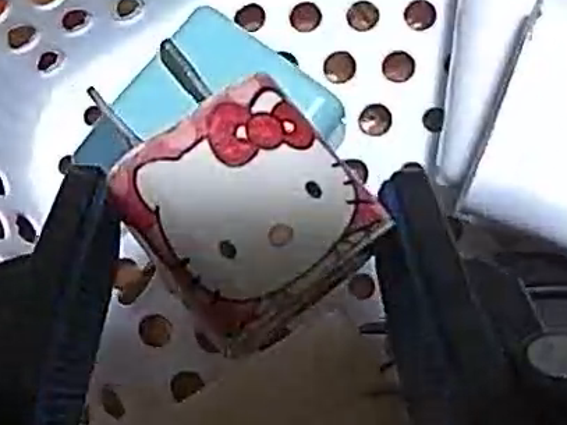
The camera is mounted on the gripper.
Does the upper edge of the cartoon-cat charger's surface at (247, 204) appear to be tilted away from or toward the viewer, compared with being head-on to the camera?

Away from the viewer.

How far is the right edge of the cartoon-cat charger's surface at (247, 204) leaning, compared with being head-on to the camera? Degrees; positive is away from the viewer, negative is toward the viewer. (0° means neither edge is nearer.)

1

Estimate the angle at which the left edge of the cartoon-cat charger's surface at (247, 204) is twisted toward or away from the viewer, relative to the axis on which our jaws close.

0°.

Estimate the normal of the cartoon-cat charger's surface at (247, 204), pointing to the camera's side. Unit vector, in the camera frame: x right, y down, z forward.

x=0.06, y=-0.25, z=-0.97

